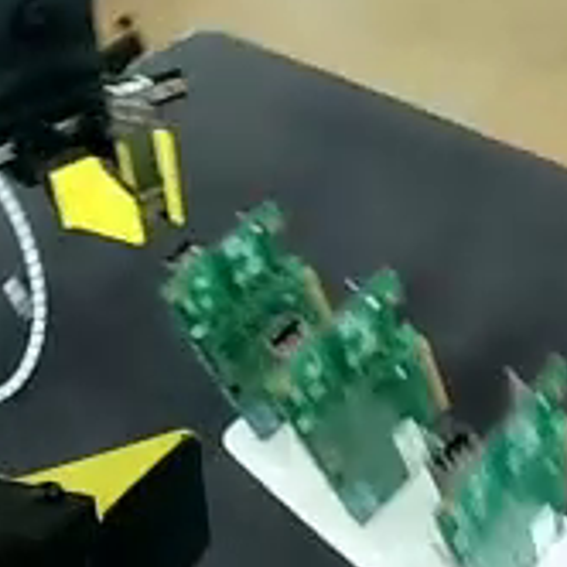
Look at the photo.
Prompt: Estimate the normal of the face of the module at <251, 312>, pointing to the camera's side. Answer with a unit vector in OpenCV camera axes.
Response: [0.60, 0.39, -0.70]

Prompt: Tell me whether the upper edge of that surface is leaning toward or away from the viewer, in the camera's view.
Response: Toward the viewer

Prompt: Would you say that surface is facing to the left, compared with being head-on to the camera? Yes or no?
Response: No

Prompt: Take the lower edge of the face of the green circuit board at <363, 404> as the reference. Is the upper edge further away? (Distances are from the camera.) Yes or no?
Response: No

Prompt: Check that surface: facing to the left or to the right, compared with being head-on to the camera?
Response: To the right

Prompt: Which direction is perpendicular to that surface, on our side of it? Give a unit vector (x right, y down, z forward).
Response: [0.56, 0.42, -0.71]

